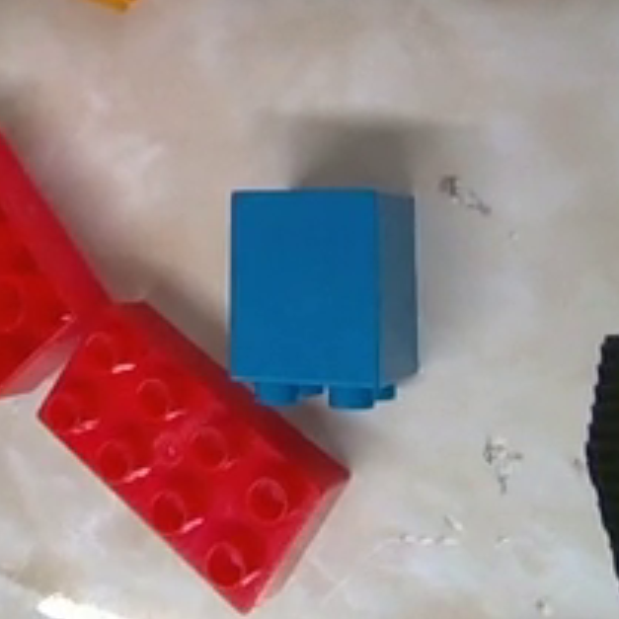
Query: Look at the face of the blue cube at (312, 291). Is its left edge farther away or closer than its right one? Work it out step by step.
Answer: Normal (right, down, forward): x=-0.33, y=0.04, z=-0.94
Result: Farther away
